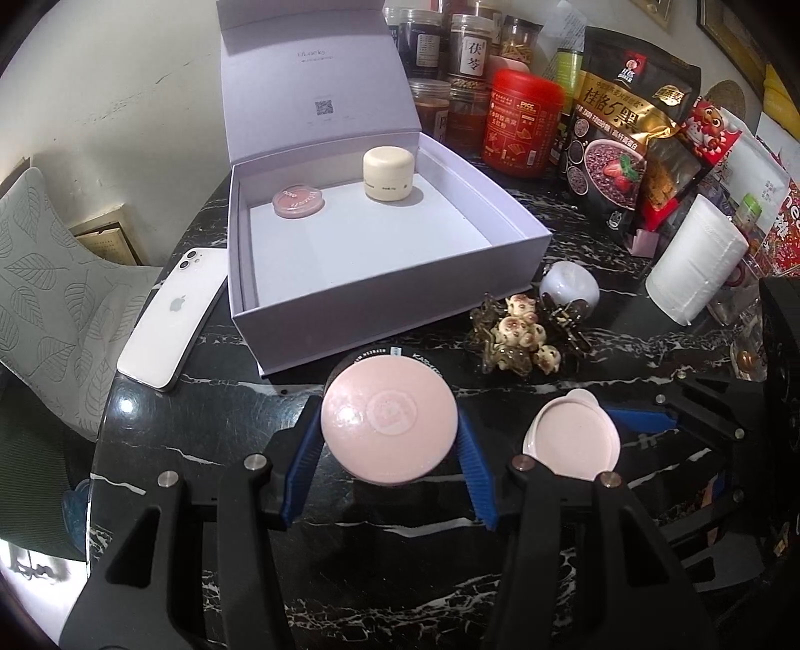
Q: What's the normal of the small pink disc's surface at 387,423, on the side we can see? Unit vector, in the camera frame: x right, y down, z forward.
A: (0.05, -0.55, -0.83)
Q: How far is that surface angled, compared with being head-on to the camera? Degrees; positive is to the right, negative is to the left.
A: 1
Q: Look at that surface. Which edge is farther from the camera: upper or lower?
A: upper
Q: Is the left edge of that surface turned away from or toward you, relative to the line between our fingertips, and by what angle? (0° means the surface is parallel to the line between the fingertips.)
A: 1° toward
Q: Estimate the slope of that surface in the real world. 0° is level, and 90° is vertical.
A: 2°
